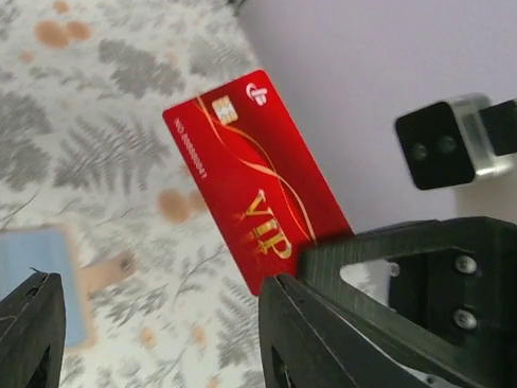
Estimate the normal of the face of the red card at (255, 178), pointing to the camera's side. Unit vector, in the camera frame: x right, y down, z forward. [0.37, -0.12, -0.92]
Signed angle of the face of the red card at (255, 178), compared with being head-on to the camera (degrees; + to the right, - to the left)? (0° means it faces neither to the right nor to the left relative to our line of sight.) 22
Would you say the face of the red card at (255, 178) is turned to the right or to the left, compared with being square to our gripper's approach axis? right
